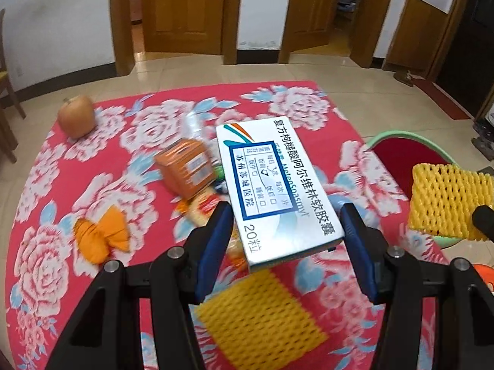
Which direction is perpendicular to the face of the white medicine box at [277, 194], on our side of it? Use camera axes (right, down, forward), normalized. (-0.01, -0.55, -0.84)
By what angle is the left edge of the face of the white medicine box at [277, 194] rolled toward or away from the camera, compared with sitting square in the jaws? toward by 7 degrees
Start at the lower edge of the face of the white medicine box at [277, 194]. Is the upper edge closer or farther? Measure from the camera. farther
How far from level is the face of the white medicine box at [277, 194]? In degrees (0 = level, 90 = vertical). 5 degrees
